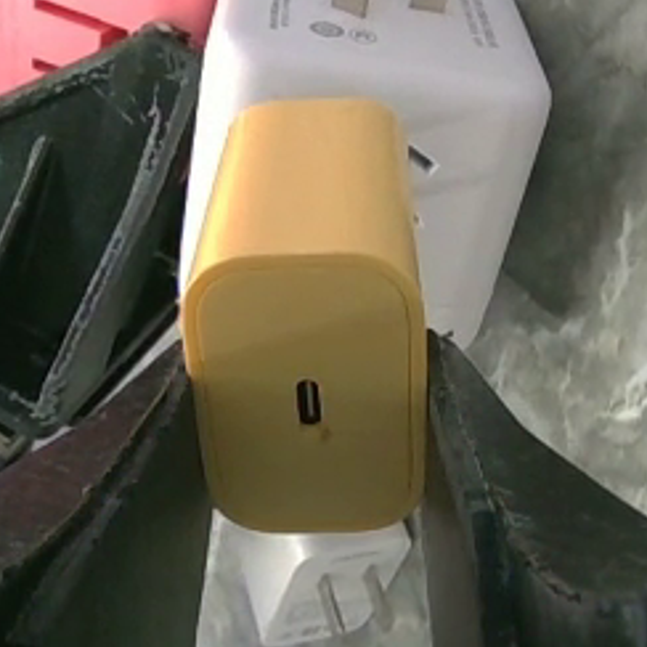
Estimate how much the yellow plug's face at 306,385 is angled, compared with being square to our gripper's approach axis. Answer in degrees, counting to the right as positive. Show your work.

Normal (right, down, forward): (-0.03, 0.57, -0.82)
Fingers: (0.03, -0.82, 0.57)
Result: 0

